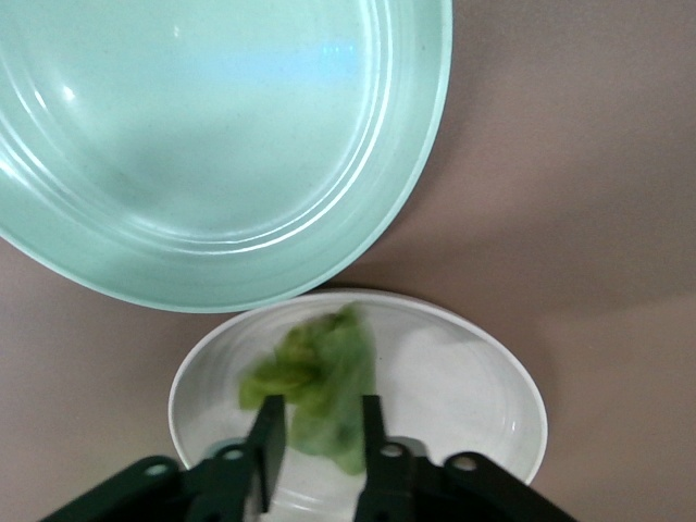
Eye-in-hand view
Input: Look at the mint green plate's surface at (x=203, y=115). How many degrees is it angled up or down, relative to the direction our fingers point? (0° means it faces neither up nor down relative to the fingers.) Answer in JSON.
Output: {"direction": "down", "degrees": 21}
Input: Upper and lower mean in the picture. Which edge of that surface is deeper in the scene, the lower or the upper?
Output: The lower edge
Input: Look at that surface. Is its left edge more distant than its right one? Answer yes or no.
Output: Yes
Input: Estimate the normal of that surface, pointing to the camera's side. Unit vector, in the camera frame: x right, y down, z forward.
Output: [-0.09, 0.45, -0.89]
